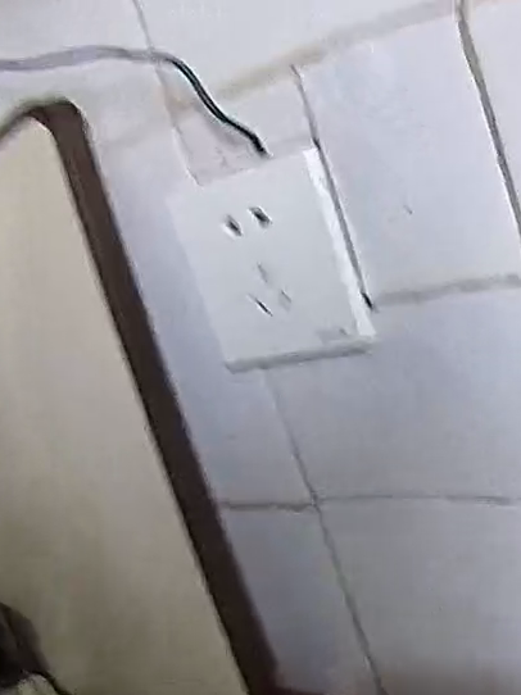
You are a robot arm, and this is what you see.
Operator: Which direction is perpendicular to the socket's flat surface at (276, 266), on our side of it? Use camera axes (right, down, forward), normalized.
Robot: [-0.66, 0.34, -0.67]
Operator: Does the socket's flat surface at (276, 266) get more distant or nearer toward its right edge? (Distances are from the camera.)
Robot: Nearer.
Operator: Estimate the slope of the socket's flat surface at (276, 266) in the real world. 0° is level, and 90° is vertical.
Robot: 89°.
